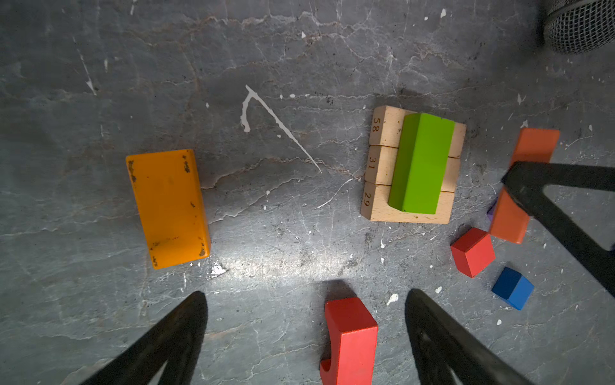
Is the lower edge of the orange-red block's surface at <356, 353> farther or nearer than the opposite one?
farther
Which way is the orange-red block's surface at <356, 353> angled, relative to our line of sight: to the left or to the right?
right
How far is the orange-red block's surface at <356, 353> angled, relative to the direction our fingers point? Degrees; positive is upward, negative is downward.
16
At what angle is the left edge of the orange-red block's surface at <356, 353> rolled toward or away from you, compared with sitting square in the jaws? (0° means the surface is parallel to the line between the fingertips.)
toward by 16 degrees
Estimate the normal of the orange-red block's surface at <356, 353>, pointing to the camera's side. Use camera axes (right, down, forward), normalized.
[0.28, 0.21, -0.94]
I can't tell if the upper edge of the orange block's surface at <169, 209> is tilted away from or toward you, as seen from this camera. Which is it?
toward
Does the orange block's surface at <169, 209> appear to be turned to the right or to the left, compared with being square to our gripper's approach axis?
right
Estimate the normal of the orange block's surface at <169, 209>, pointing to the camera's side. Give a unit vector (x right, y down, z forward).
[0.29, 0.21, -0.93]
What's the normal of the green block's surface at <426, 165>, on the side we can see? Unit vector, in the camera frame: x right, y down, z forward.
[0.28, 0.20, -0.94]
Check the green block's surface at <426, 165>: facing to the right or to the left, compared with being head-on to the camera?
right
